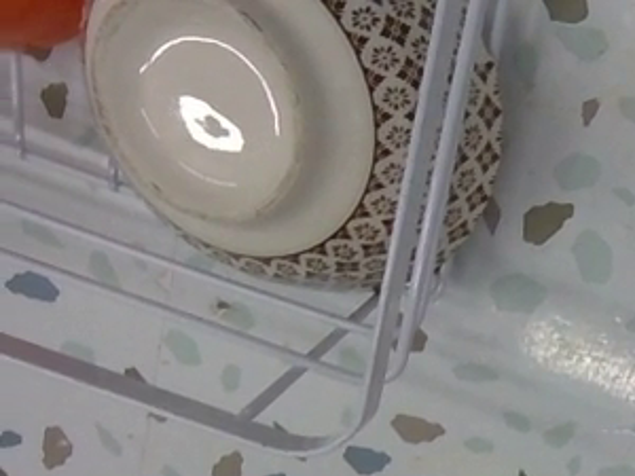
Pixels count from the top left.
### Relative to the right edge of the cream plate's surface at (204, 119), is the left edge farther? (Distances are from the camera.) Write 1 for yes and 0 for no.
1

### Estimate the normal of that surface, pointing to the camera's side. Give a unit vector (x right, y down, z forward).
x=-0.46, y=0.15, z=-0.87

